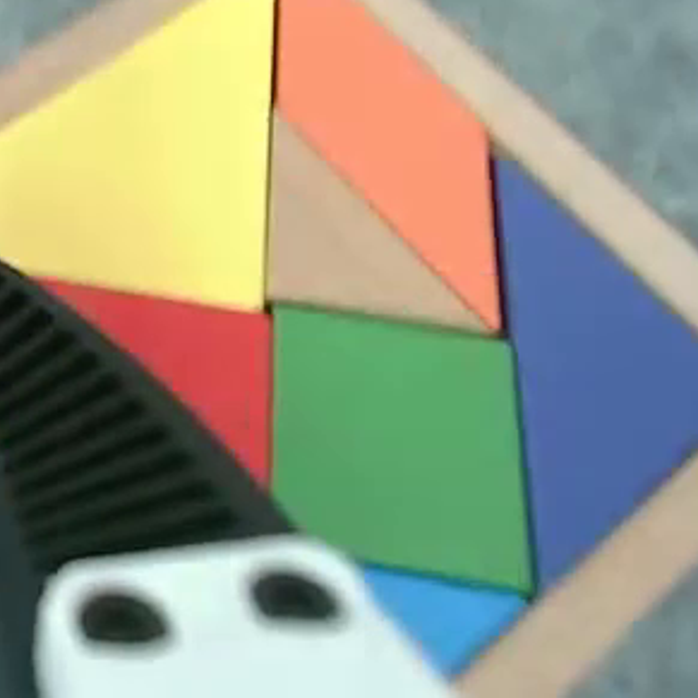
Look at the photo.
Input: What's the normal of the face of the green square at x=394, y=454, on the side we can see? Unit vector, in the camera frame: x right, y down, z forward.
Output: [0.34, -0.24, -0.91]
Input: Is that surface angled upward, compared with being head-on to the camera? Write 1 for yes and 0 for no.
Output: 1
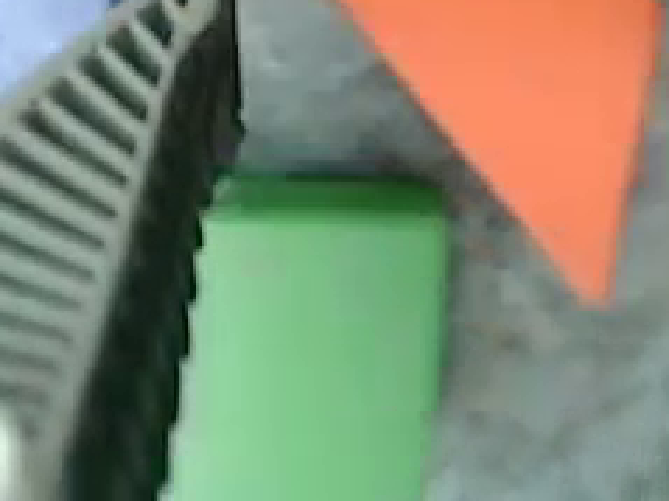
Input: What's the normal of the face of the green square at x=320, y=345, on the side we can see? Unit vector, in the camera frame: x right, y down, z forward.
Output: [0.01, 0.53, -0.85]
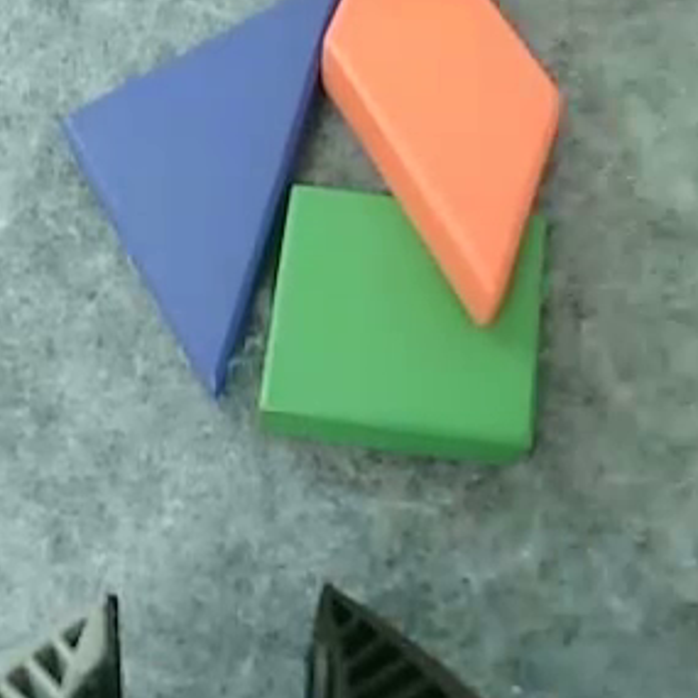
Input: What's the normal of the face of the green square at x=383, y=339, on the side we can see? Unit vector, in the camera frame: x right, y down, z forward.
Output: [0.09, -0.37, -0.93]
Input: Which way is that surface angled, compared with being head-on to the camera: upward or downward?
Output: Upward.
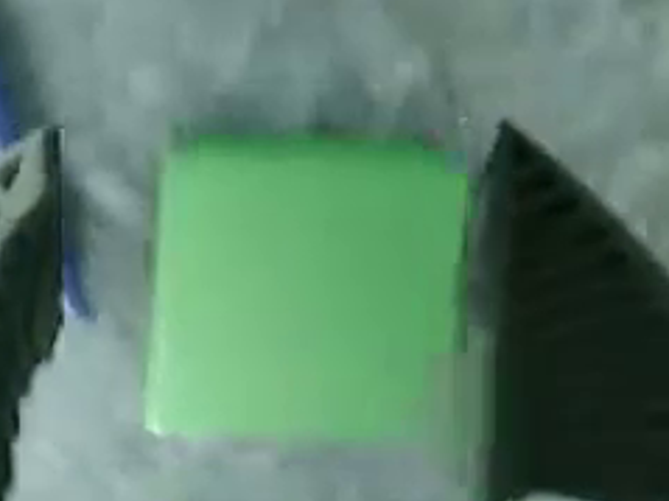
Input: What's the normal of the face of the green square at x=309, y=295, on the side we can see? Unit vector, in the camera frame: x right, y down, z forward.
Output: [0.08, 0.33, -0.94]
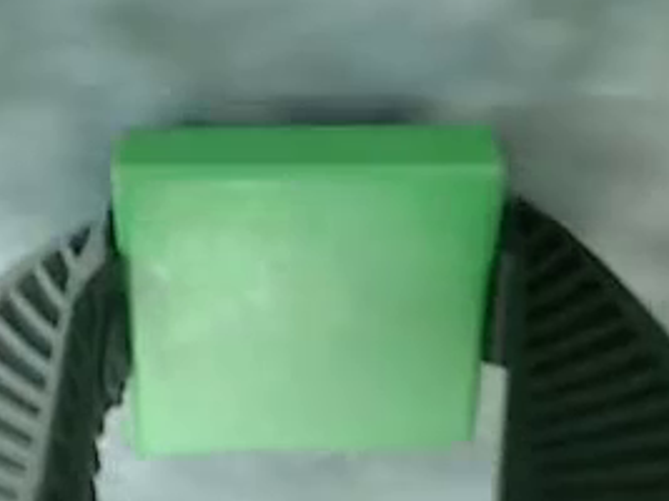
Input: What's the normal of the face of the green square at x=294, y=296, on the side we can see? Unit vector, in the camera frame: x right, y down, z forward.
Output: [0.06, 0.60, -0.80]
